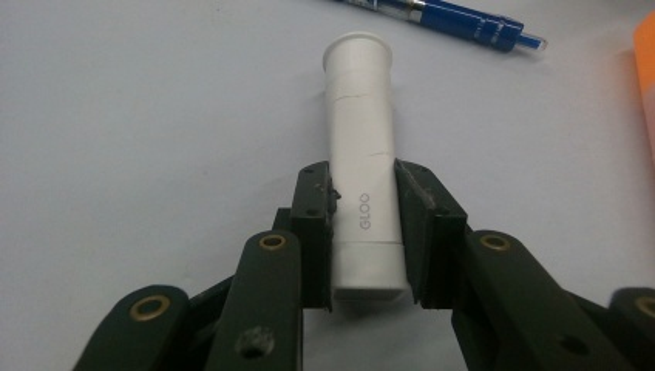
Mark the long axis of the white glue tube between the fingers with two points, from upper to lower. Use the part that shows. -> (357, 32) and (368, 299)
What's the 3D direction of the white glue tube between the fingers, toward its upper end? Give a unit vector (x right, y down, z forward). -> x=0.01, y=-0.89, z=0.47
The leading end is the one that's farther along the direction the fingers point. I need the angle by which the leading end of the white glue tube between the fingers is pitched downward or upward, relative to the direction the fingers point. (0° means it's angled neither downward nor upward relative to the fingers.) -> 45° up
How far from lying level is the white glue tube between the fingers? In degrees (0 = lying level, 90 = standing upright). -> 2°
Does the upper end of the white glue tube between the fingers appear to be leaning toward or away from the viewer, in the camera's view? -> away
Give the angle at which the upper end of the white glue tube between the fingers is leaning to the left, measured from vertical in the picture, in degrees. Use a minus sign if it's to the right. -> 2
